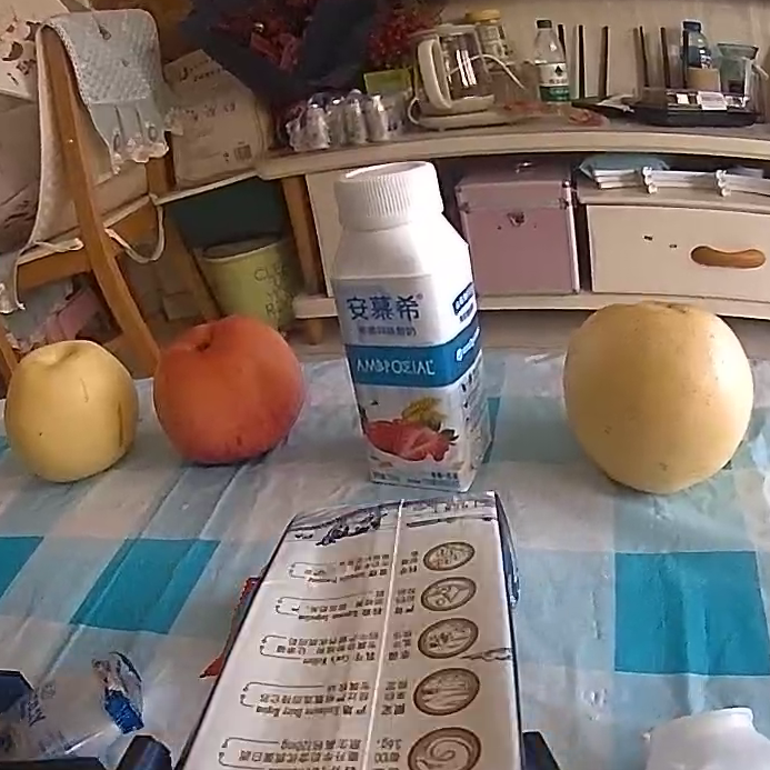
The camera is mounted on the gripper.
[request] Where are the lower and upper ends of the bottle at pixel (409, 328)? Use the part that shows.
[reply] (430, 494) and (384, 164)
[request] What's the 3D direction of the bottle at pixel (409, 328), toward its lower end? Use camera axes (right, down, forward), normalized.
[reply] x=0.14, y=0.92, z=0.36
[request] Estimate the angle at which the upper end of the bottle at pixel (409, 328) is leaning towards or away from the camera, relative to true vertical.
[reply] 7° away.
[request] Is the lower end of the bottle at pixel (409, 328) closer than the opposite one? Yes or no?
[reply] No.
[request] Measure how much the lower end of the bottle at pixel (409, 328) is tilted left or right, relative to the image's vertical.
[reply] 8° right.
